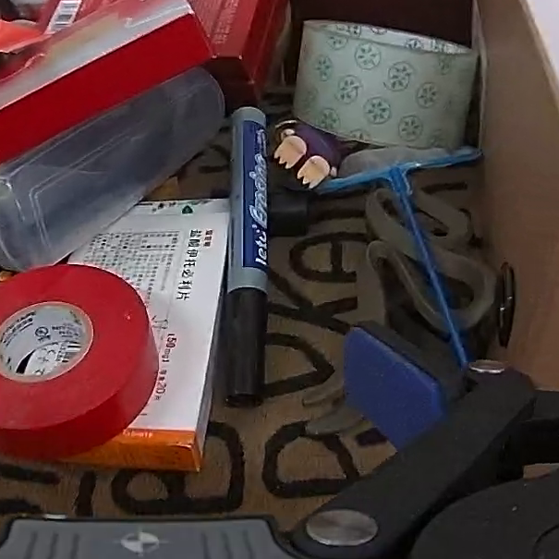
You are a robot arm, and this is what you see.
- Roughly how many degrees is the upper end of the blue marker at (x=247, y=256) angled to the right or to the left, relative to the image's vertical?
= to the right by 2°
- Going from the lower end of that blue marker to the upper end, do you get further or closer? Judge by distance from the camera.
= further
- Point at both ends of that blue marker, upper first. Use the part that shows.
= (x=249, y=106) and (x=240, y=405)
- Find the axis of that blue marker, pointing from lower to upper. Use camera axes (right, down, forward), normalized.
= x=0.00, y=-0.85, z=0.53
